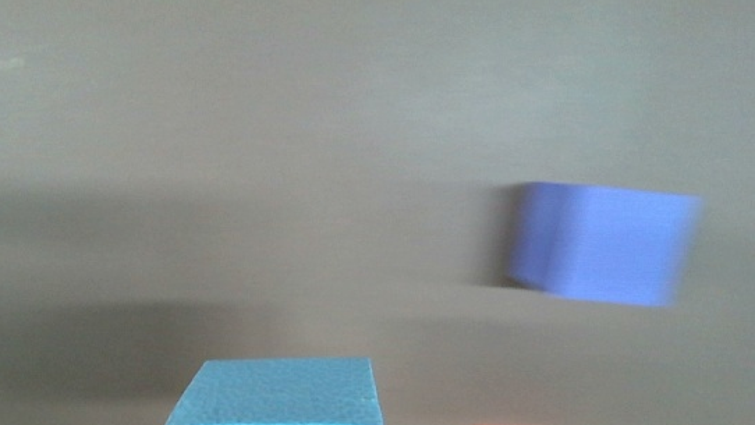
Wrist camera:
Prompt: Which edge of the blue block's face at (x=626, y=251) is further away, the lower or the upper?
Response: The lower edge.

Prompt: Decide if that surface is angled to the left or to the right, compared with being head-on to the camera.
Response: To the right.

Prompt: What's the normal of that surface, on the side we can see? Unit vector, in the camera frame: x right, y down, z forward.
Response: [0.16, 0.13, -0.98]

